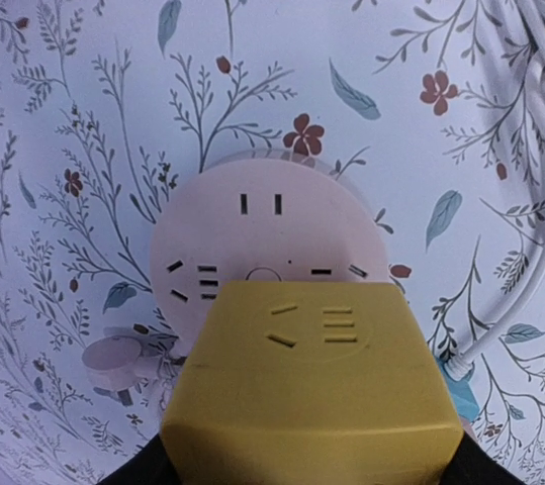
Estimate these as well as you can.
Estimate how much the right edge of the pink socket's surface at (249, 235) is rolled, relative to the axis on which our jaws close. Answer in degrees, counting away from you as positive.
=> 0
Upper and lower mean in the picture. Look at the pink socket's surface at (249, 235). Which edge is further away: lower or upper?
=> lower
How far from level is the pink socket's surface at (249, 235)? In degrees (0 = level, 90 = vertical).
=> 1 deg
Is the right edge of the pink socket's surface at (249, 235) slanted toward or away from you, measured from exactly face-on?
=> toward
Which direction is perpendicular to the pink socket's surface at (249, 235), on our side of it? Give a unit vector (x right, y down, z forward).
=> x=-0.11, y=0.34, z=-0.94
